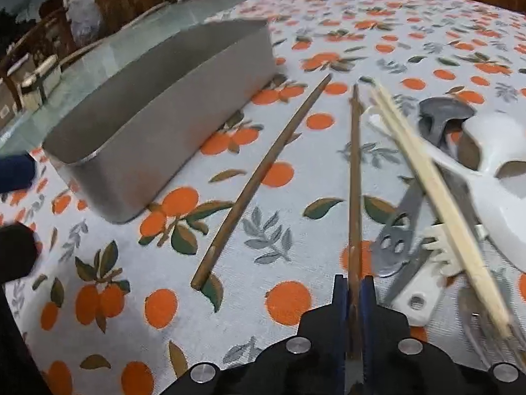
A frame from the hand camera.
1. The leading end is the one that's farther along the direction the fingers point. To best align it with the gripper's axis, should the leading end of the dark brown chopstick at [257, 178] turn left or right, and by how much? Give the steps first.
Ends: upper [330, 73]; lower [194, 288]
Axis, lower to upper (right, down, forward): [0.43, -0.74, 0.52]
Fingers: [0.28, -0.22, 0.94]
Result: turn it 19° left
